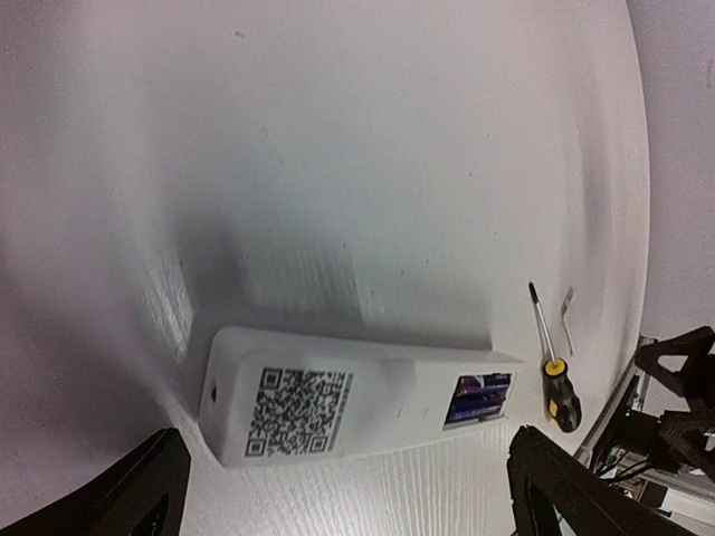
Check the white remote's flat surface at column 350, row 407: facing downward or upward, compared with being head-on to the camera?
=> Down.
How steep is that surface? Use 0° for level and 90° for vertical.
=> 1°.
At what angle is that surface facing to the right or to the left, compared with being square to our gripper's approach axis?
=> 37° right.
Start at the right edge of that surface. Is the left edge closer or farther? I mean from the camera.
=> Closer.
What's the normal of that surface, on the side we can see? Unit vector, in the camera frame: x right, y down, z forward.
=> (0.60, 0.15, -0.78)
